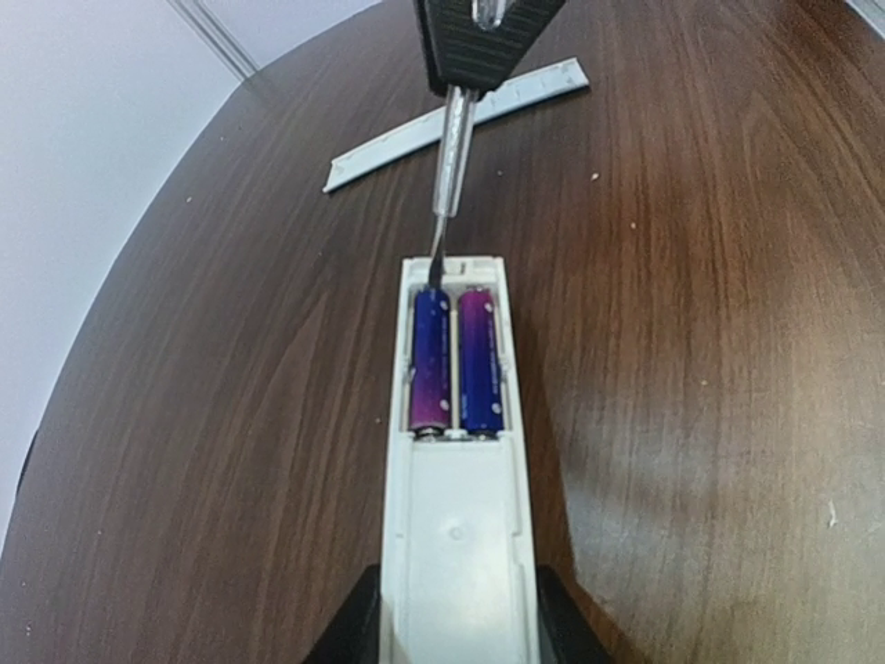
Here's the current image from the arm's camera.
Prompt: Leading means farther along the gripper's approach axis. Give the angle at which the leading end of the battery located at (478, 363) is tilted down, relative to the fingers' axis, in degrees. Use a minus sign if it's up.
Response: -27

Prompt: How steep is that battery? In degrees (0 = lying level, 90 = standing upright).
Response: 5 deg

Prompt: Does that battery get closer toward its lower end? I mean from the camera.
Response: yes

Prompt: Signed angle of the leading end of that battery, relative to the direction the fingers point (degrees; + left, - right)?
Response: 2

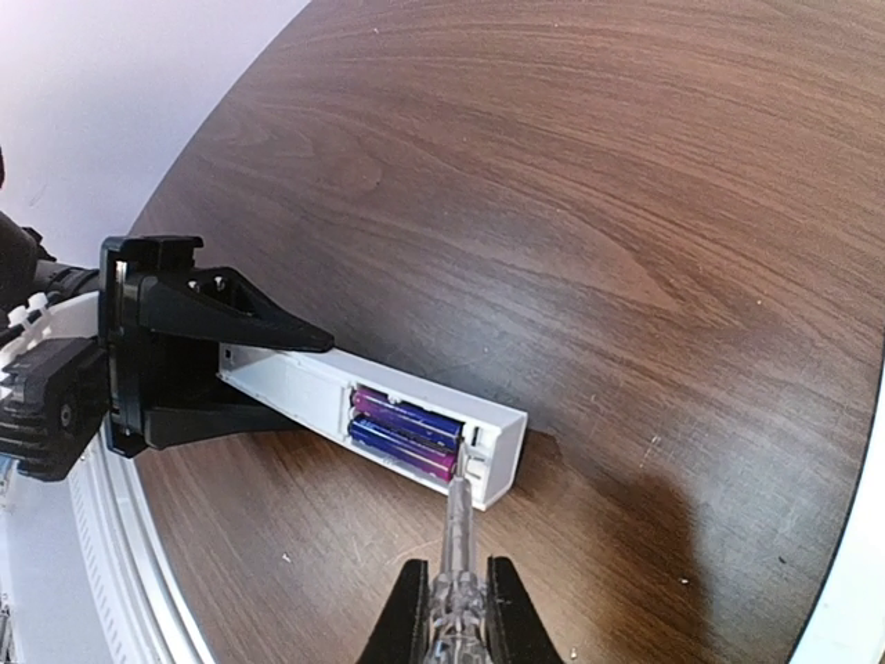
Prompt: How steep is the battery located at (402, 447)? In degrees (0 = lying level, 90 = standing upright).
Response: 6 deg

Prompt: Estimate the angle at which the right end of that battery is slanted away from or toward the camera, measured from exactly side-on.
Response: 30 deg toward the camera

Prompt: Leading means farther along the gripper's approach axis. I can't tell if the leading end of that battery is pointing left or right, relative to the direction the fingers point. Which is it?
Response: left

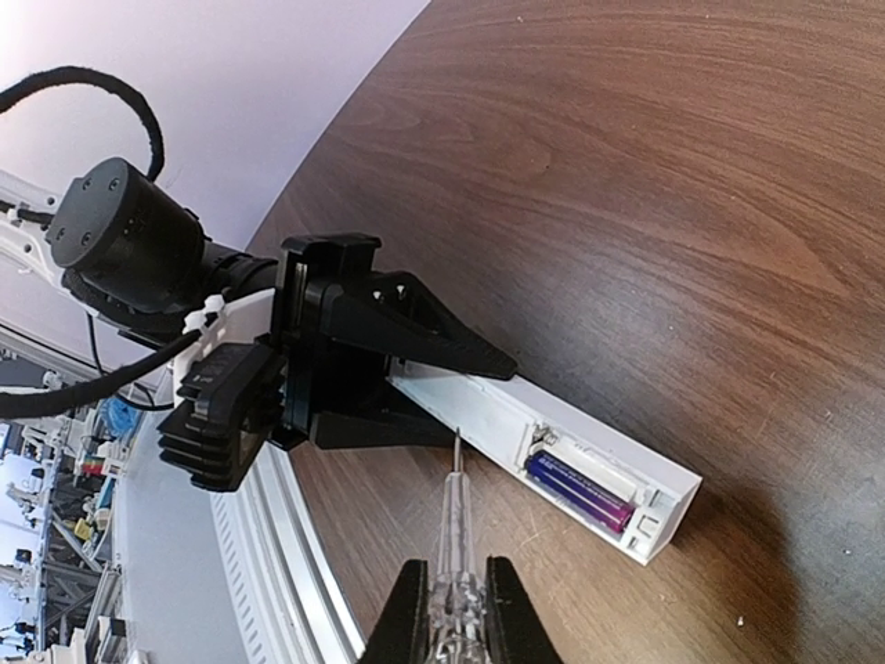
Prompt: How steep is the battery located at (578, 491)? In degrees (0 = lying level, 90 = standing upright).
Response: 4 deg

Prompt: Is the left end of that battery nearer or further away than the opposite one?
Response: further away

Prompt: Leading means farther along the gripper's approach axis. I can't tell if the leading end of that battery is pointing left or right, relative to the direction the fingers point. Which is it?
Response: left

